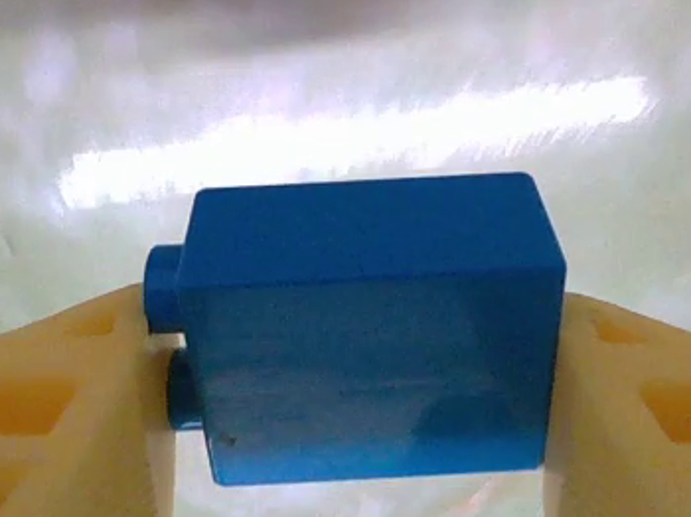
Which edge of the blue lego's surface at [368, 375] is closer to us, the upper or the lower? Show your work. Normal (right, down, forward): x=0.01, y=0.63, z=-0.78
Result: Upper
